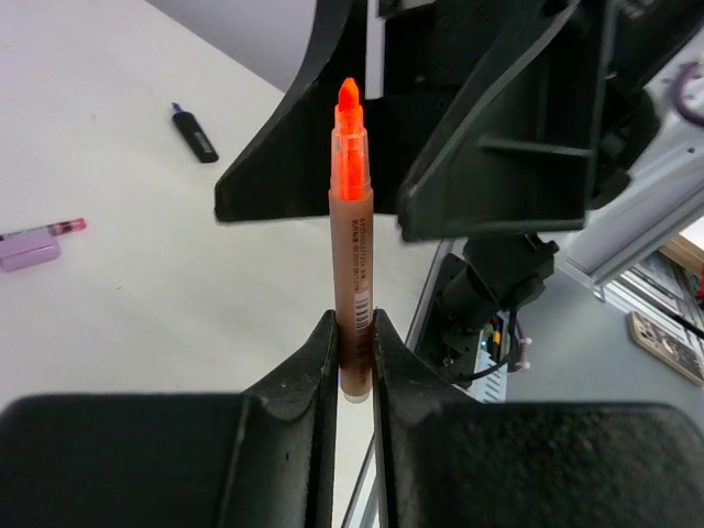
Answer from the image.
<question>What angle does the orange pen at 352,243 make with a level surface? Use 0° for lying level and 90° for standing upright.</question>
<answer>60°</answer>
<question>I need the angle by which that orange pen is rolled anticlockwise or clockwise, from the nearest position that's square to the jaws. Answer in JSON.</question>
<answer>{"direction": "anticlockwise", "degrees": 1}</answer>
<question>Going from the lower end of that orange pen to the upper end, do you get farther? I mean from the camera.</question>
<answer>No</answer>
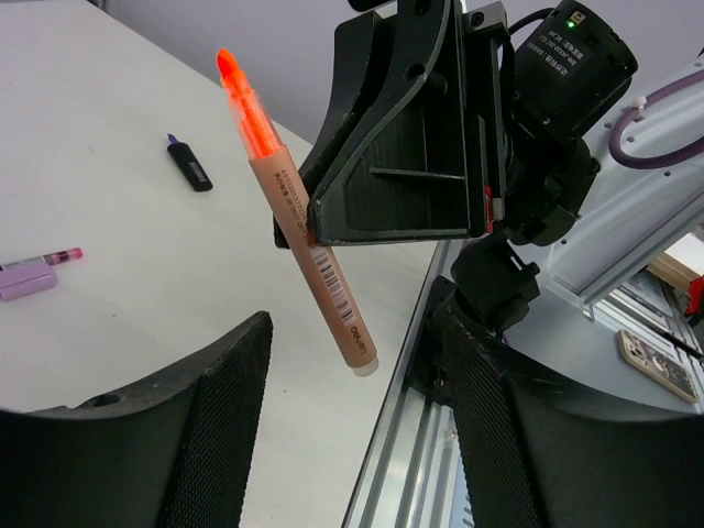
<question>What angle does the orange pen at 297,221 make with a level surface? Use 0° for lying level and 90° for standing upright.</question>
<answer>42°</answer>
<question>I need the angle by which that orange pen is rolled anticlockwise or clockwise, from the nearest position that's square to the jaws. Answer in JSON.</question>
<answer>{"direction": "anticlockwise", "degrees": 21}</answer>
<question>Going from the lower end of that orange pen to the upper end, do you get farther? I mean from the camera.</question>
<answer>No</answer>
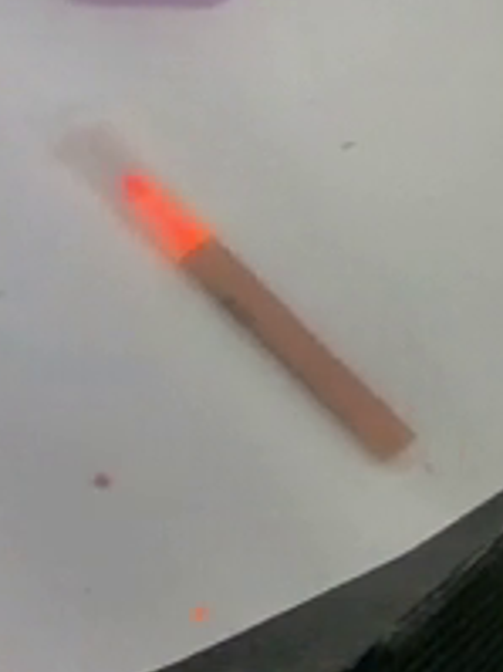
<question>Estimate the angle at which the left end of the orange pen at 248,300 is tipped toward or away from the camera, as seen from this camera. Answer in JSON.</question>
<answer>{"direction": "away", "degrees": 6}</answer>
